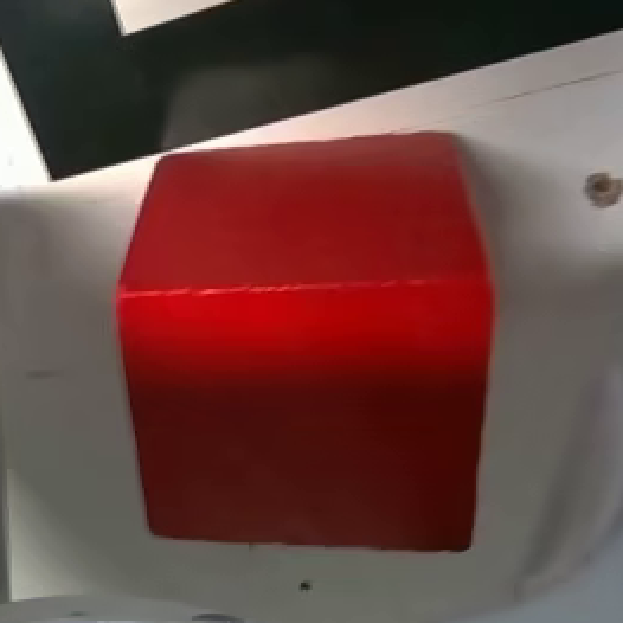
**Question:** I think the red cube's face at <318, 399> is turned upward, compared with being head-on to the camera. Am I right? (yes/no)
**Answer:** no

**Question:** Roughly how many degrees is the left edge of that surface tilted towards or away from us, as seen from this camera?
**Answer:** towards by 2°

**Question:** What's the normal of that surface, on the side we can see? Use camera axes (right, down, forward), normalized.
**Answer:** [0.04, 0.44, -0.89]

